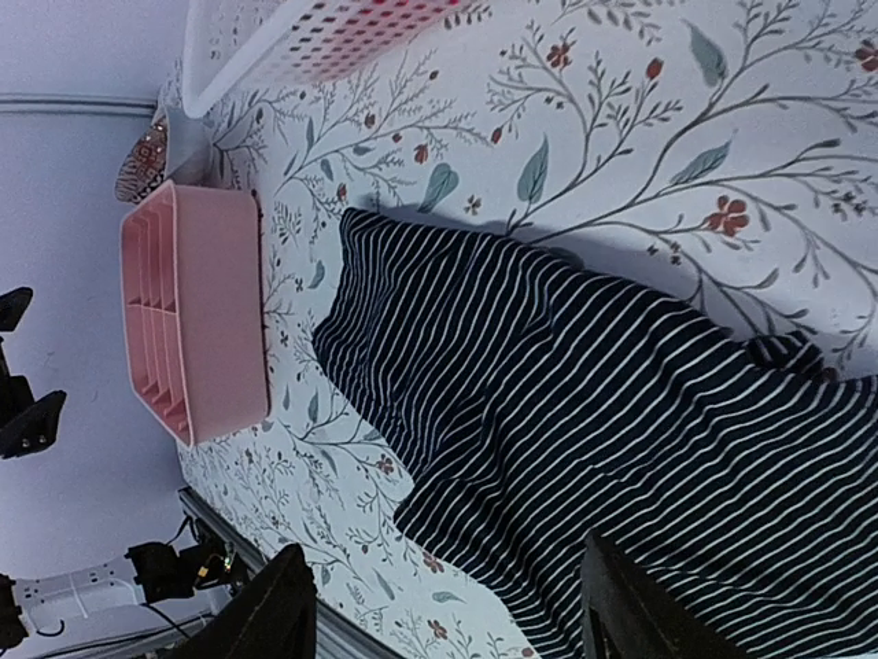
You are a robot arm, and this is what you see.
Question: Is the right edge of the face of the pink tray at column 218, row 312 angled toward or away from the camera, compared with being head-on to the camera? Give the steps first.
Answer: Normal (right, down, forward): x=0.81, y=0.08, z=-0.58
Result: Away

